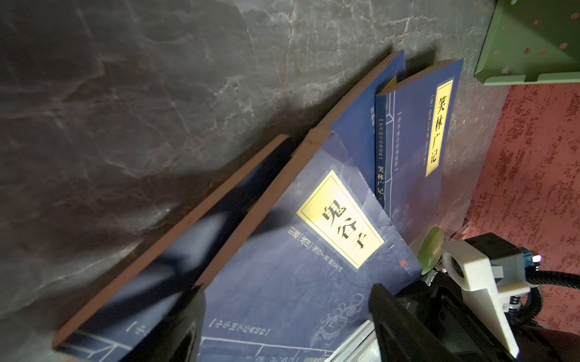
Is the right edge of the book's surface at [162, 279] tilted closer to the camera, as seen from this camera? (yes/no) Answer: no
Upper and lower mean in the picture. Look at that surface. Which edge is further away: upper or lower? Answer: lower
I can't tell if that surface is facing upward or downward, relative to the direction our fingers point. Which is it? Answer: up
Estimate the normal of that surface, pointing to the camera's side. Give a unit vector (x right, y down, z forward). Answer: (0.58, 0.25, -0.77)
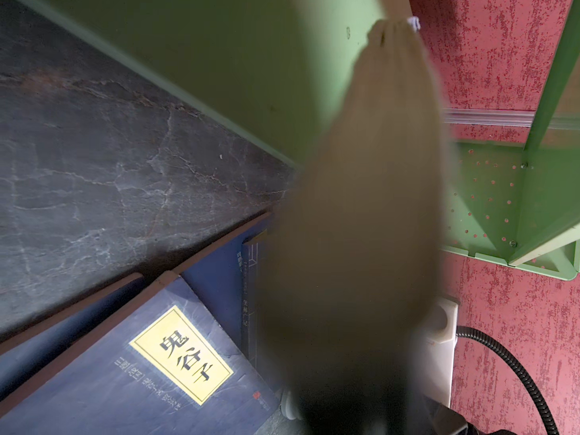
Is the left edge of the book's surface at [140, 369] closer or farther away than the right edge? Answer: closer
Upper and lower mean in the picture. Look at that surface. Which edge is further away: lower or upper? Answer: lower
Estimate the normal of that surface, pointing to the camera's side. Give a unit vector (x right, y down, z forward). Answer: (0.64, 0.24, -0.73)
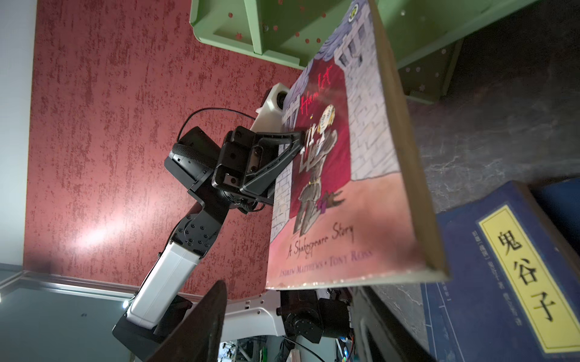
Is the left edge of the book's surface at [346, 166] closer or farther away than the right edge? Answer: farther away
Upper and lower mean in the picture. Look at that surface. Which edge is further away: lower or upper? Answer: upper
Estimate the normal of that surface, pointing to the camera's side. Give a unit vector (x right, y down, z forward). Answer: (-0.88, -0.29, -0.37)
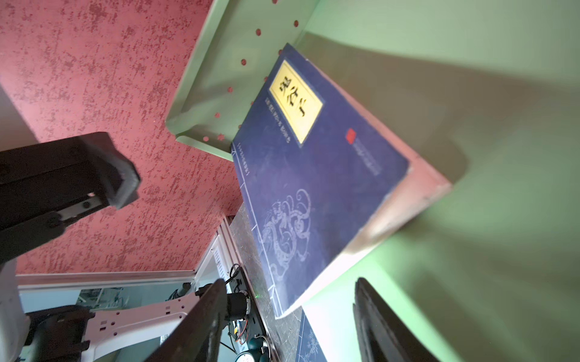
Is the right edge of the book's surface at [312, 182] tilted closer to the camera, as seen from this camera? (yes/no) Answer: yes
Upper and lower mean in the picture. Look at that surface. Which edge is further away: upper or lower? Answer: upper
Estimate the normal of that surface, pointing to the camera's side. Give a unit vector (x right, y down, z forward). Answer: (-0.77, -0.20, -0.60)
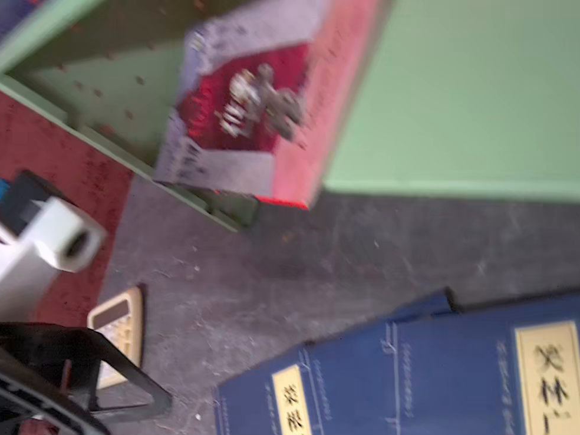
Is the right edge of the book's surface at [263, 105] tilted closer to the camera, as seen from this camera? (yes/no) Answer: yes
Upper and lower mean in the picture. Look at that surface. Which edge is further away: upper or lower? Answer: upper
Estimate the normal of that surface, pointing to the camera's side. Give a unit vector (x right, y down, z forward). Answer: (-0.61, -0.35, -0.71)
